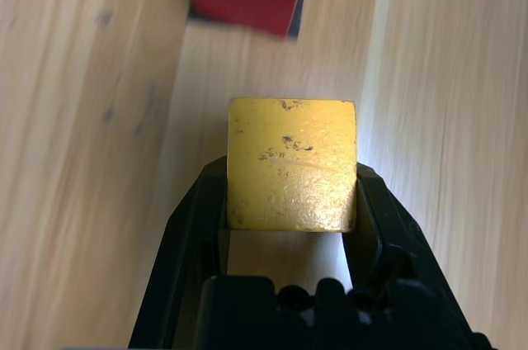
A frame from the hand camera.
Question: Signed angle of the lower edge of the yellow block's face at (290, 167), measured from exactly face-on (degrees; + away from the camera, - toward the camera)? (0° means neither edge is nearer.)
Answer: -4

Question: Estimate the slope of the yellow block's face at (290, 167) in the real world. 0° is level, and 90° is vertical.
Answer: 2 degrees

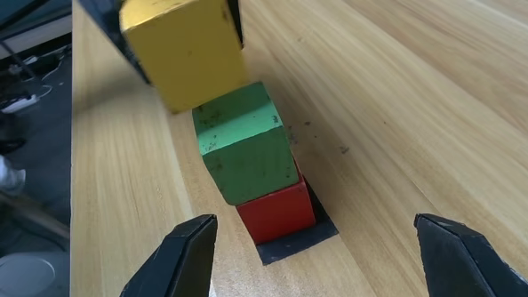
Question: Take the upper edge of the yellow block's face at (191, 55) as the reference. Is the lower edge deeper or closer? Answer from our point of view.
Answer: deeper

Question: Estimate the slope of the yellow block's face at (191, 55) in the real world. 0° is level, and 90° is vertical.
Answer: 86 degrees

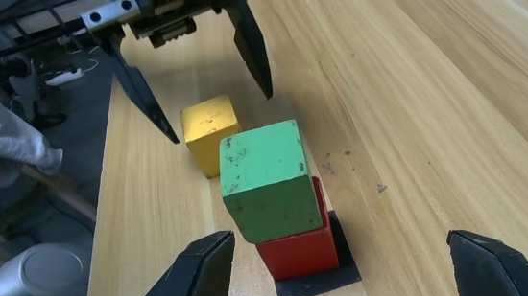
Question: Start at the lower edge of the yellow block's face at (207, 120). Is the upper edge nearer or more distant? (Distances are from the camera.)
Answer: more distant

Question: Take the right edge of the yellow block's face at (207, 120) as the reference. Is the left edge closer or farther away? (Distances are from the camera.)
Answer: farther away

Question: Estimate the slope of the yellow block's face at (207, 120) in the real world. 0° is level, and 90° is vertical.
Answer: 1 degree

